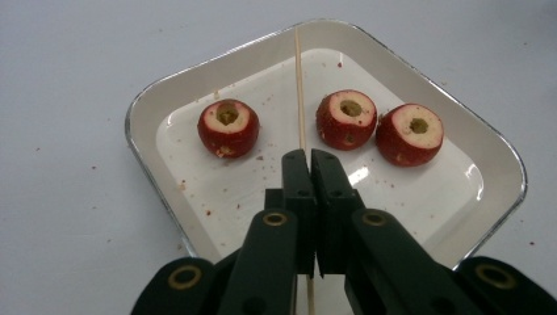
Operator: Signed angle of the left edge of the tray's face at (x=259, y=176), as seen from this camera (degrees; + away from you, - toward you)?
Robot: 0
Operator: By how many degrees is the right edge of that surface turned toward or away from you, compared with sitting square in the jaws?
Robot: Away from me by 3 degrees
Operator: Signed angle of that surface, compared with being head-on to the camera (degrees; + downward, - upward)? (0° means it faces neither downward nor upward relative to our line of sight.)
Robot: -28
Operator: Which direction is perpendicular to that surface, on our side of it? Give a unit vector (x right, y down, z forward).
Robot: [0.06, -0.52, -0.85]
